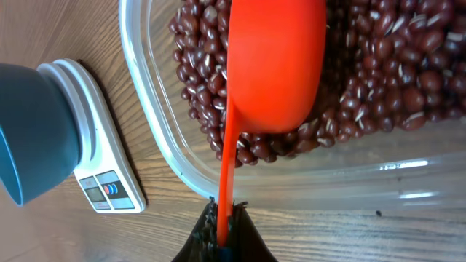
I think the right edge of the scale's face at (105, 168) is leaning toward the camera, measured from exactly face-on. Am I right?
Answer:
Yes
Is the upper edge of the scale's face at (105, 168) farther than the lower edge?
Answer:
No
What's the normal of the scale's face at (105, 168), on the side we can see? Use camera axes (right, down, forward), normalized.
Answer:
x=-0.55, y=0.32, z=-0.77
